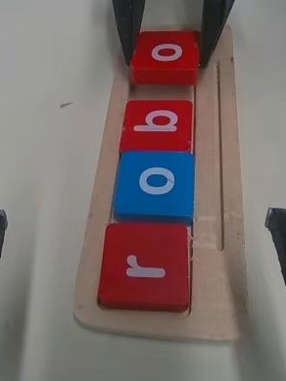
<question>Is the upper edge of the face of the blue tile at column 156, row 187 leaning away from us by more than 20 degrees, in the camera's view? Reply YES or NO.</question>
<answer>YES</answer>
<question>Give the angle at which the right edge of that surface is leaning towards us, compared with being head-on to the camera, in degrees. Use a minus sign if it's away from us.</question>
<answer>3</answer>
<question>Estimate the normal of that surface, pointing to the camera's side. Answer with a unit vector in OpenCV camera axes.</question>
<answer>(-0.06, -0.58, -0.81)</answer>
